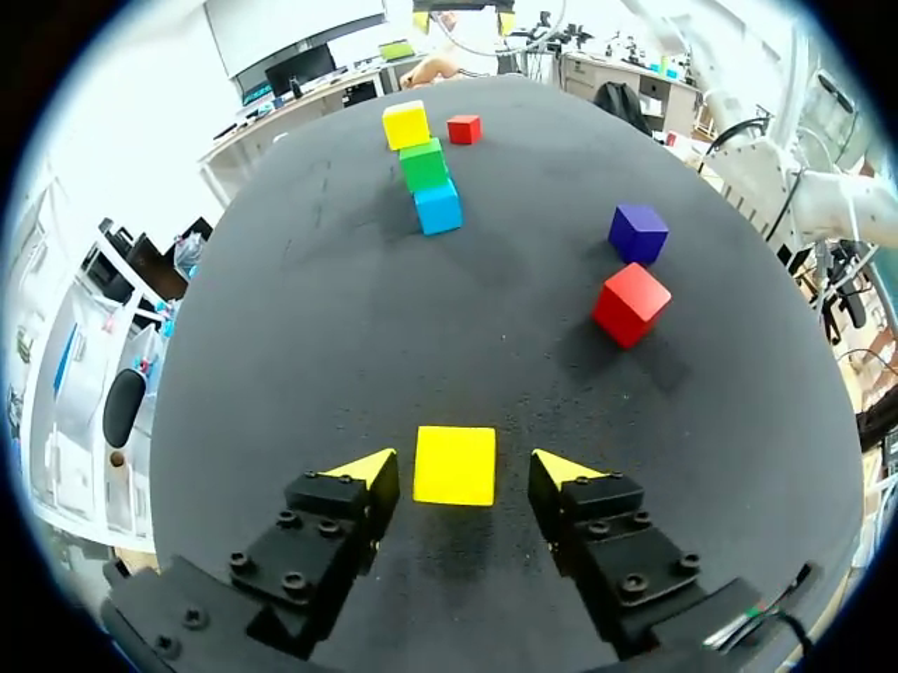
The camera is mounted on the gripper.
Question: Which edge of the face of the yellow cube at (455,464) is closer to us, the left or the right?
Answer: Right

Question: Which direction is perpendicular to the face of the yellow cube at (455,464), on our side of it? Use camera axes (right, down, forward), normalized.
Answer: [-0.16, -0.51, -0.85]

